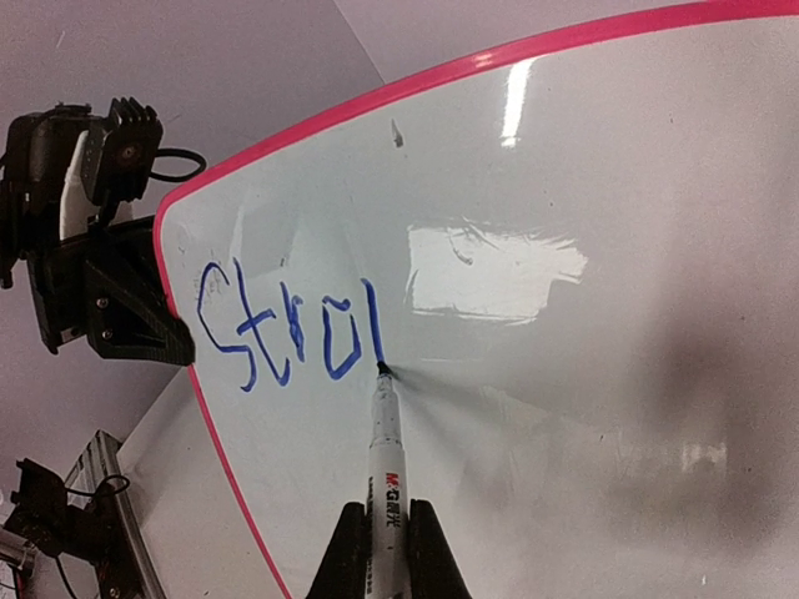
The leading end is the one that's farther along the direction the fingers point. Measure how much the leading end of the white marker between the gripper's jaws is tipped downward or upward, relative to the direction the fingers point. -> Downward by 5°
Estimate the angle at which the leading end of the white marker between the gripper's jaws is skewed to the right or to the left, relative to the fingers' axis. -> To the left by 1°
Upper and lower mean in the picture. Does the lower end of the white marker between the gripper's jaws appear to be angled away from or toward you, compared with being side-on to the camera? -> Toward me
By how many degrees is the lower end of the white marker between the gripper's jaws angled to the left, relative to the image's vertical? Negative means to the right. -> -1
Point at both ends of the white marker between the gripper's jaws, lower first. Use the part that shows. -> <389, 598> and <385, 362>
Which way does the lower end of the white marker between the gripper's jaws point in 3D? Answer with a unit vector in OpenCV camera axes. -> (0.04, 0.37, -0.93)
